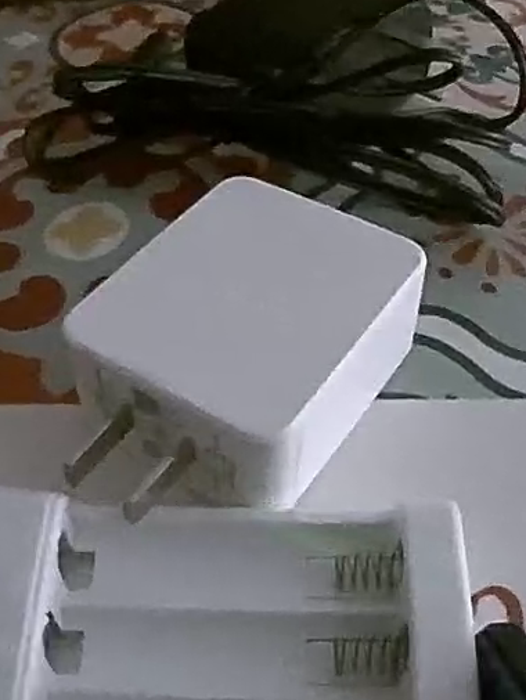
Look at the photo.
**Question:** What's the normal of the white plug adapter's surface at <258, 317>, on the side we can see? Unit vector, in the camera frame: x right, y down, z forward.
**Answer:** [0.00, -0.67, -0.75]

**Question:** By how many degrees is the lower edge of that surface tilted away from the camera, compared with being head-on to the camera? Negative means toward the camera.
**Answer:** -44

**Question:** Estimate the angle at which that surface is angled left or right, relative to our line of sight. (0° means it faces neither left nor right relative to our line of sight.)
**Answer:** 1 deg left

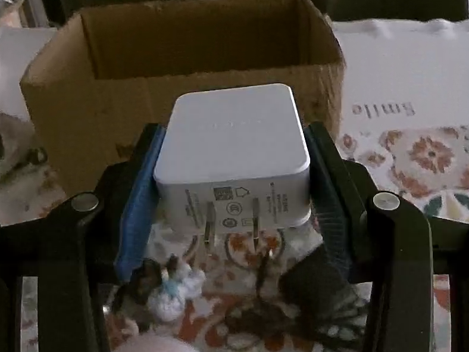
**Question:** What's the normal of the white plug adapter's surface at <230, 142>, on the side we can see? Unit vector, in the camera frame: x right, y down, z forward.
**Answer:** [-0.09, -0.70, -0.71]

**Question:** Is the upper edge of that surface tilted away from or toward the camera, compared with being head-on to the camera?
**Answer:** away from the camera

